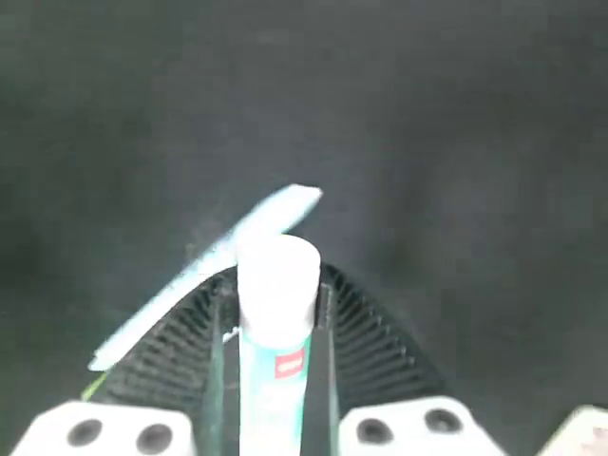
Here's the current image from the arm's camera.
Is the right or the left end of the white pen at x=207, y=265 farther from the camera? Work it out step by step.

Ends: left x=84, y=364; right x=312, y=180
Axis, right to left (right, down, forward): [-0.76, 0.59, 0.25]
Result: Left

